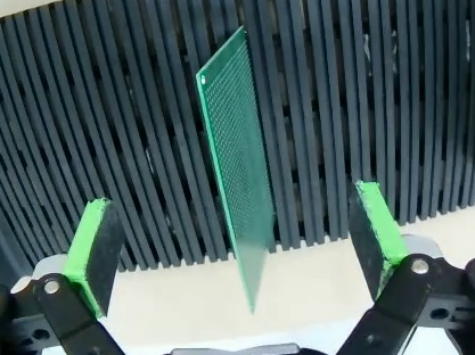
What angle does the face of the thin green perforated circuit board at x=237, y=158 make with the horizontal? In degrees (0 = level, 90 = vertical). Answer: 75°
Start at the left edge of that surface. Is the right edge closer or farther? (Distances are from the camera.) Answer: Farther
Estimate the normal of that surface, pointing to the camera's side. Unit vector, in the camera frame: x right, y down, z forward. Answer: (0.96, -0.02, -0.27)
